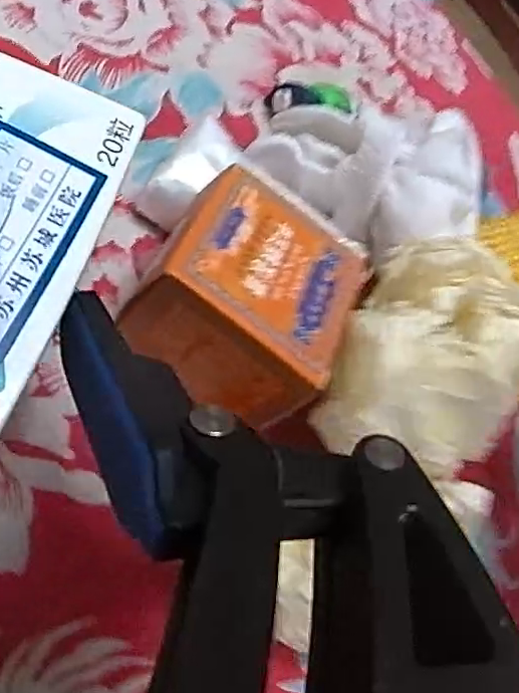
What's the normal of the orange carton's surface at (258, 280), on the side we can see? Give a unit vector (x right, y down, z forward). (0.53, -0.38, -0.75)
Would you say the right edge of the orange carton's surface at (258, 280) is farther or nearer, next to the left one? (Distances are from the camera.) farther
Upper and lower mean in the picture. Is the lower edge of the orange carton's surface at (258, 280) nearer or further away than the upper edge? nearer
